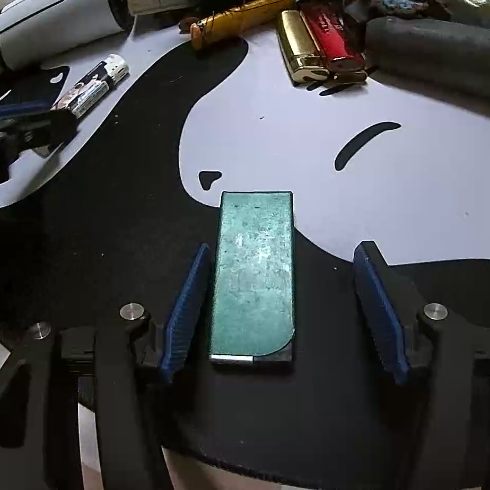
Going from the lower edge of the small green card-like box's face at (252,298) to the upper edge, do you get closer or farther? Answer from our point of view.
farther

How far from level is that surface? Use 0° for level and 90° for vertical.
1°

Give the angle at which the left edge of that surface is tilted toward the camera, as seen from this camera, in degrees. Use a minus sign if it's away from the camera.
-5

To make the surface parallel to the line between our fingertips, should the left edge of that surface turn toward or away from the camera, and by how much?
turn it toward the camera by 1°

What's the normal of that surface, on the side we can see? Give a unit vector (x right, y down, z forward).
(-0.11, -0.40, -0.91)

